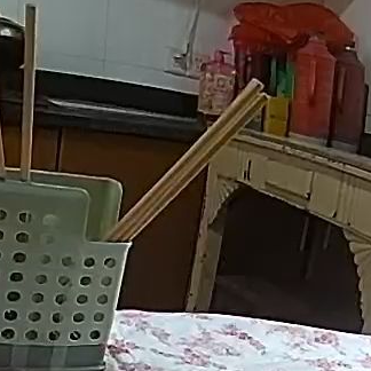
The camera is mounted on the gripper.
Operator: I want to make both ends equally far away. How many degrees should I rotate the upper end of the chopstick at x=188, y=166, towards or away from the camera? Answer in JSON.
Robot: {"turn": "away", "degrees": 7}
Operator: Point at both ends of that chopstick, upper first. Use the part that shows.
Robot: x=264, y=86 and x=110, y=246
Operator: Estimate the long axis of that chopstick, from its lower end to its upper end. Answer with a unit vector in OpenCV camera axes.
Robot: (0.70, -0.70, -0.15)
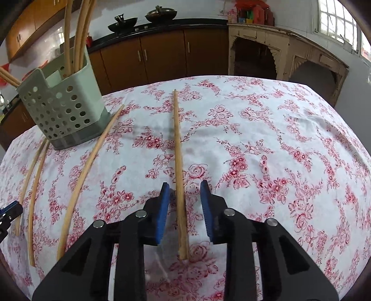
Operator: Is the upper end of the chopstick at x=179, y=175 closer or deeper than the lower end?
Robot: deeper
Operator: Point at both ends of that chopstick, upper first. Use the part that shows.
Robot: x=175, y=89 and x=185, y=259
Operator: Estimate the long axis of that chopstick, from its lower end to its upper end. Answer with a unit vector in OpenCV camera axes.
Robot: (-0.07, -0.75, 0.66)
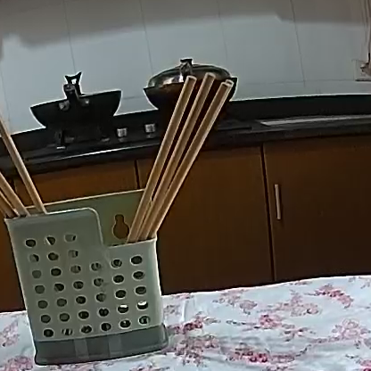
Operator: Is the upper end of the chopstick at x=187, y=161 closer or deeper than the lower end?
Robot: closer
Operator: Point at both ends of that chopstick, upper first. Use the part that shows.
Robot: x=230, y=80 and x=144, y=243
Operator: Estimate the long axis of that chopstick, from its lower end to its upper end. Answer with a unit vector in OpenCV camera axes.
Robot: (0.45, -0.84, -0.32)
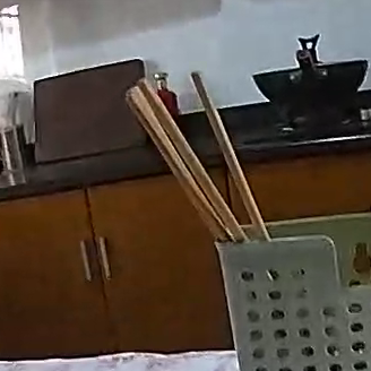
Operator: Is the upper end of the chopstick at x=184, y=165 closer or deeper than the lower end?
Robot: closer
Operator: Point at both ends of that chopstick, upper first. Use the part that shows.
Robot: x=132, y=86 and x=236, y=244
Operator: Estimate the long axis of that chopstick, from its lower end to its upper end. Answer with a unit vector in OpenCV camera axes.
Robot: (-0.54, -0.81, -0.23)
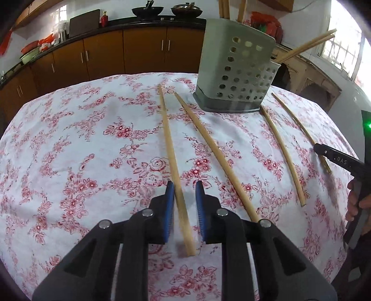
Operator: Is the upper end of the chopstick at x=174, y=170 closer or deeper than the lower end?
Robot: deeper
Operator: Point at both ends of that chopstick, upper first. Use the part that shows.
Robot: x=159, y=84 and x=192, y=255
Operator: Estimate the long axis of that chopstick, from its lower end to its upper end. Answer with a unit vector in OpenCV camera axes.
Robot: (-0.20, -0.78, 0.60)
